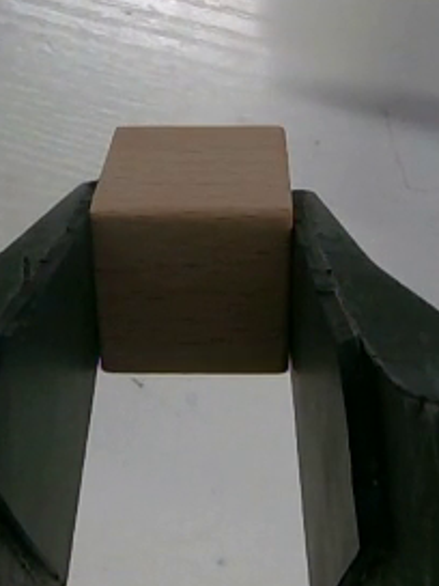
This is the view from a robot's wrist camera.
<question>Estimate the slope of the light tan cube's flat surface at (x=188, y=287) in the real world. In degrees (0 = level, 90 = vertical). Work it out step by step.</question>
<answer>Normal (right, down, forward): x=-0.06, y=0.61, z=-0.79
Up: x=-0.27, y=0.55, z=-0.79
Result: 13°</answer>
